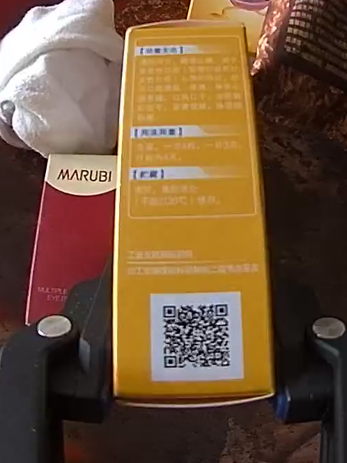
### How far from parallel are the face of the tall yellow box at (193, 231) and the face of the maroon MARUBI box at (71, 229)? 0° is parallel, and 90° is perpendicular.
7°.

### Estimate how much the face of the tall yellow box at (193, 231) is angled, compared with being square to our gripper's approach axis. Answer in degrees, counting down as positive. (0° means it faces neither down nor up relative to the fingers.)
-42

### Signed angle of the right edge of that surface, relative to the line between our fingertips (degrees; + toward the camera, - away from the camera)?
0

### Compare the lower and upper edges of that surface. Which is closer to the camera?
Lower.

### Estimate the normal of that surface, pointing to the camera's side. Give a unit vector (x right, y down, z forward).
(-0.02, -0.23, -0.97)

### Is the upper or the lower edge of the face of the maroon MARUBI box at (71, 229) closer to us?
Lower.

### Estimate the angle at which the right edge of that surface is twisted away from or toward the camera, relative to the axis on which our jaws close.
1° away.

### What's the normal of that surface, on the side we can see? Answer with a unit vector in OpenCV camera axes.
(0.00, -0.34, -0.94)

